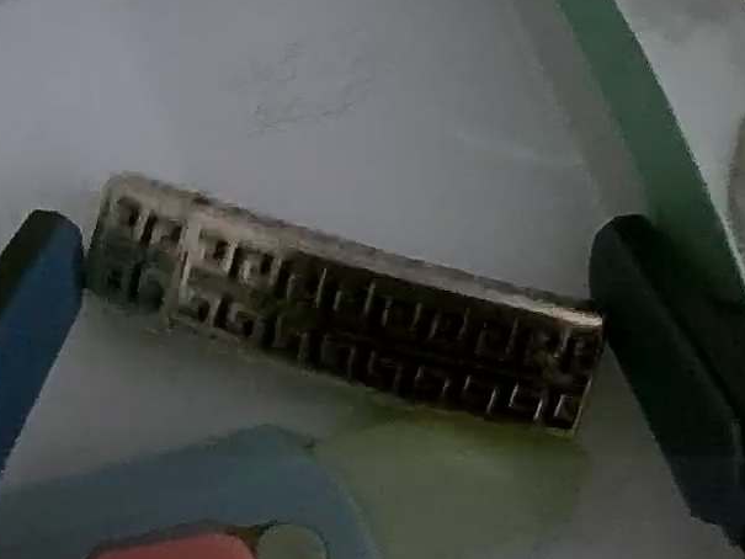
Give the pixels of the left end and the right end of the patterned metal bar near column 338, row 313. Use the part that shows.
column 89, row 225 and column 594, row 378
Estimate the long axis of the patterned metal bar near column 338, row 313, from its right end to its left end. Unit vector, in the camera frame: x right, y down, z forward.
x=-0.96, y=-0.29, z=0.04
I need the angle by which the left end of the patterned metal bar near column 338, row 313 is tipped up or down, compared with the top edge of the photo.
up by 17°
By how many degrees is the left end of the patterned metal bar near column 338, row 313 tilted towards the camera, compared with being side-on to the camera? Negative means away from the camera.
-5
